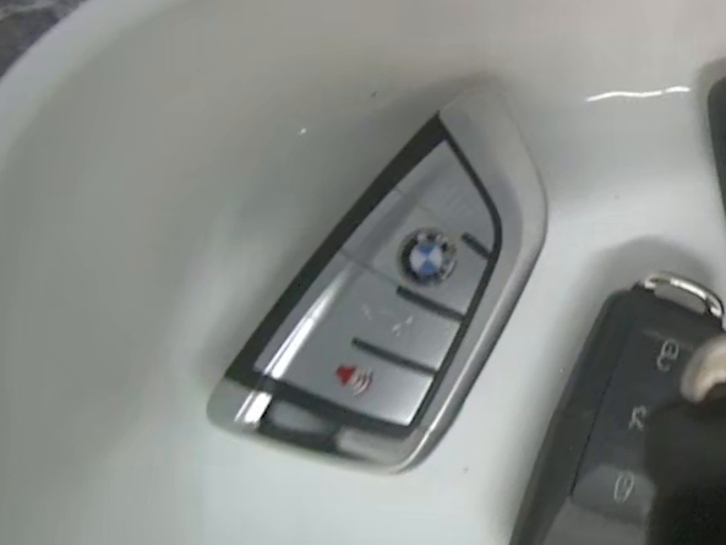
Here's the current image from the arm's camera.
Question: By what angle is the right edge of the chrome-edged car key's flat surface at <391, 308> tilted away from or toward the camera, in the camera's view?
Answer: Toward the camera by 5°

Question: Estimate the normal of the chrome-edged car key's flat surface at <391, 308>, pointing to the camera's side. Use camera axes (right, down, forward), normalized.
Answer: x=-0.12, y=-0.01, z=-0.99

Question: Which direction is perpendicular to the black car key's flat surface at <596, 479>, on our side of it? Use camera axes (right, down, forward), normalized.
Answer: x=-0.13, y=-0.01, z=-0.99

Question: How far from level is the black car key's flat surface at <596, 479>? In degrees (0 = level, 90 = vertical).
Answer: 2°

